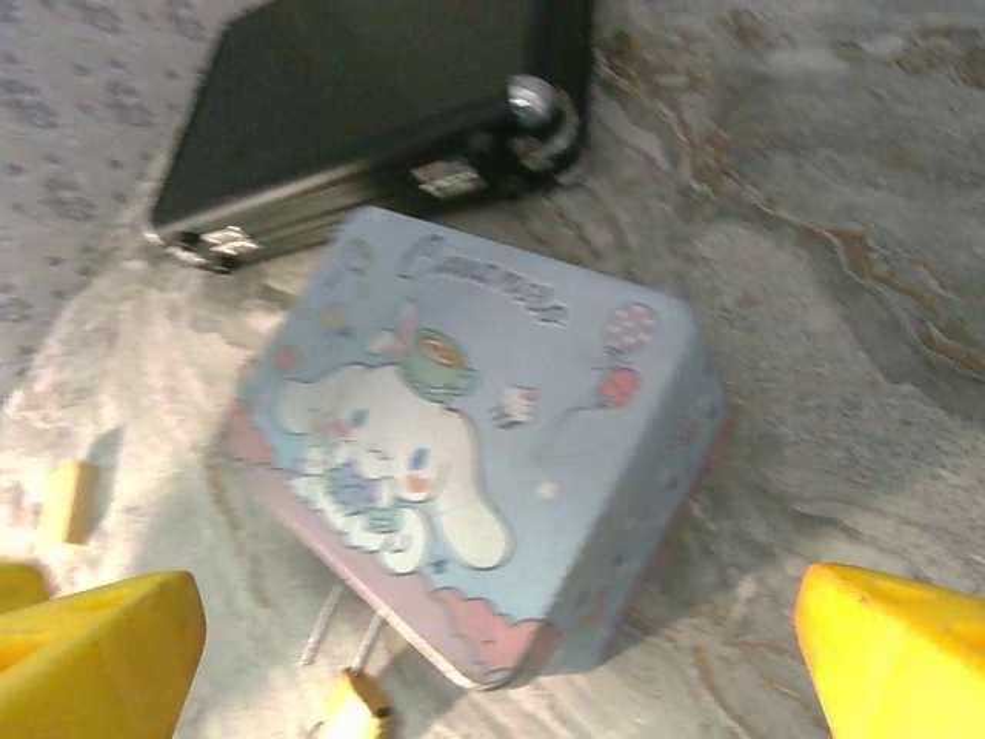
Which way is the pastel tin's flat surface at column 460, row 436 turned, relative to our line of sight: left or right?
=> Left
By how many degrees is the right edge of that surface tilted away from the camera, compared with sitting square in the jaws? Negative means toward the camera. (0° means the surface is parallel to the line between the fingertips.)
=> -28
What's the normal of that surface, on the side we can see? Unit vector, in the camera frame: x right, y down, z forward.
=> [-0.48, -0.37, -0.80]
